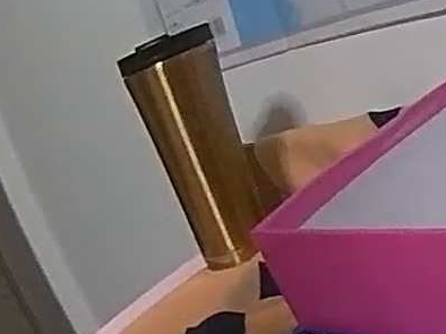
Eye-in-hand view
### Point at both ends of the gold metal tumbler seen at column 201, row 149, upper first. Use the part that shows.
column 160, row 37 and column 247, row 260

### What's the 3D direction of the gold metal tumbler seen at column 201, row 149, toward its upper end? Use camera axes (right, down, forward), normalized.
x=-0.37, y=-0.89, z=-0.25

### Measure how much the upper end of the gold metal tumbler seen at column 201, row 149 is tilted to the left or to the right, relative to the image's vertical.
Left by 21 degrees

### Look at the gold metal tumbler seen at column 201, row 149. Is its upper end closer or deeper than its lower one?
Closer

